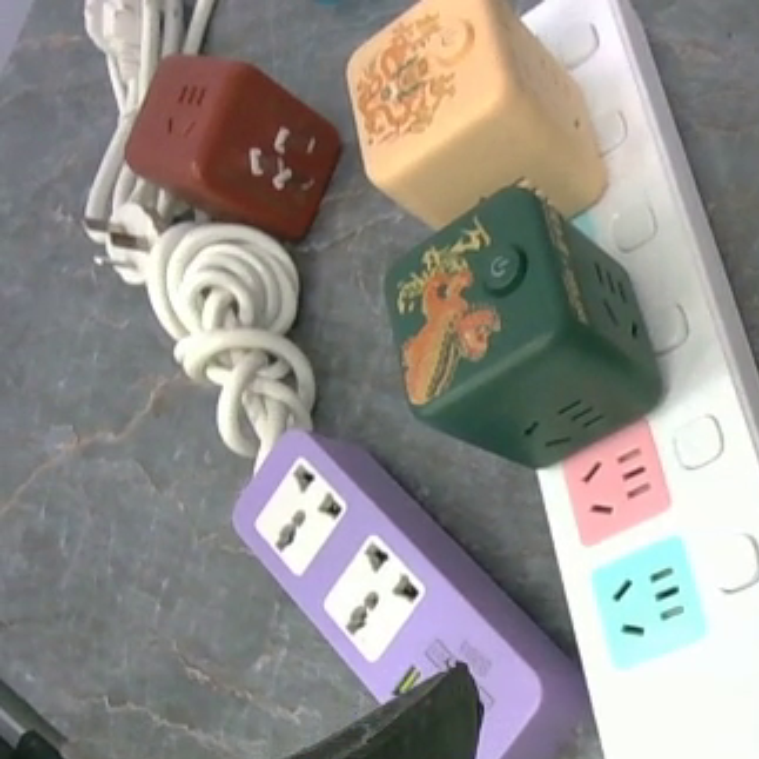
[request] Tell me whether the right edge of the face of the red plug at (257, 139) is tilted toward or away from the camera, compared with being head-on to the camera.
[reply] Away.
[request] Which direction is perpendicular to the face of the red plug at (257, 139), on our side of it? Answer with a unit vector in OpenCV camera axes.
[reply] (0.58, 0.18, -0.79)
